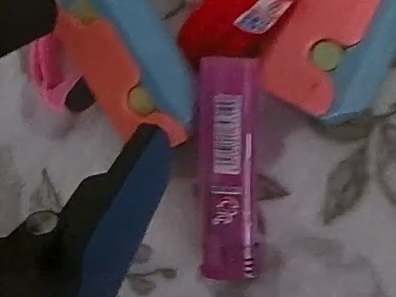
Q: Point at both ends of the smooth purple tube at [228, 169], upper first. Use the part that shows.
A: [225, 57] and [234, 280]
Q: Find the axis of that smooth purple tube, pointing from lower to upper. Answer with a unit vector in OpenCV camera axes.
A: x=-0.02, y=-0.98, z=-0.22
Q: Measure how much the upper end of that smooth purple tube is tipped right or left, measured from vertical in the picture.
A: left by 2°
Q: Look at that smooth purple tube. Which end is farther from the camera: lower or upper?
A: lower
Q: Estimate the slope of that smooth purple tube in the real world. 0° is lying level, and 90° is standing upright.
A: 17°
